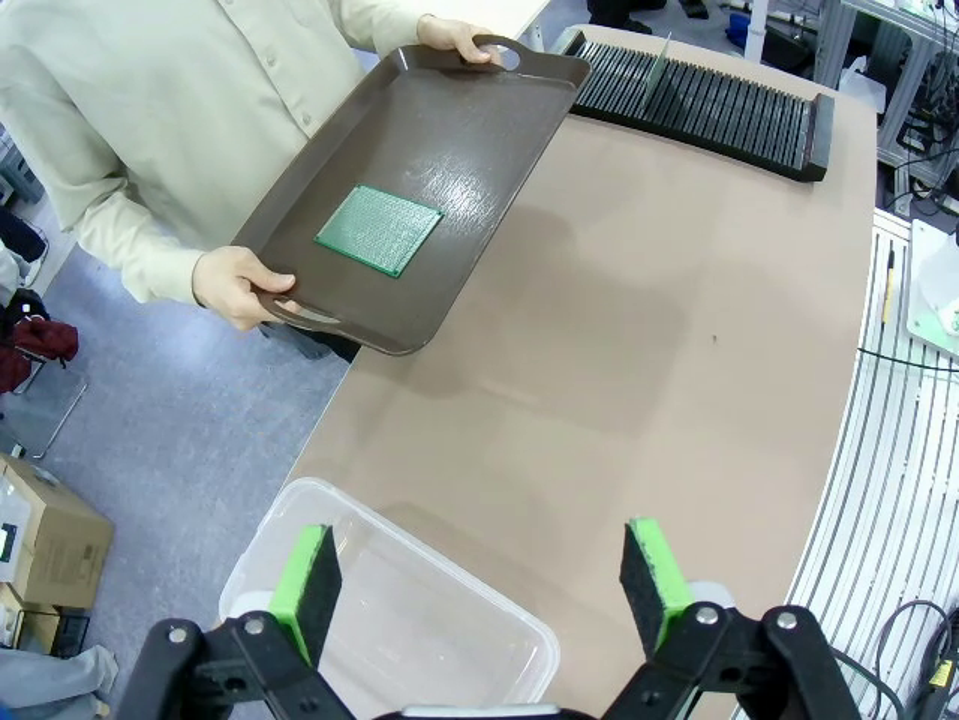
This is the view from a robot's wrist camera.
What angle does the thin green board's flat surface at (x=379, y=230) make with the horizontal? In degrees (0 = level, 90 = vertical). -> 3°
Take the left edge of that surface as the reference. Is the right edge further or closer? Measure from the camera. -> closer
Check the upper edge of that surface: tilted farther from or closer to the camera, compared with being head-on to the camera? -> farther
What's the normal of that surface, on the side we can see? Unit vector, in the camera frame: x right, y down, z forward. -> [-0.25, -0.38, -0.89]
